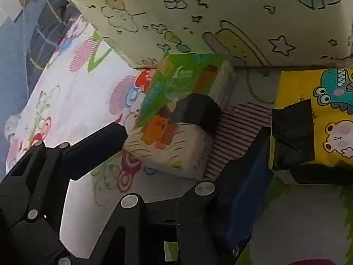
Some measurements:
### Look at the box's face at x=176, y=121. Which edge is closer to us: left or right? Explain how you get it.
Normal (right, down, forward): x=-0.60, y=-0.45, z=-0.66
Result: the right edge

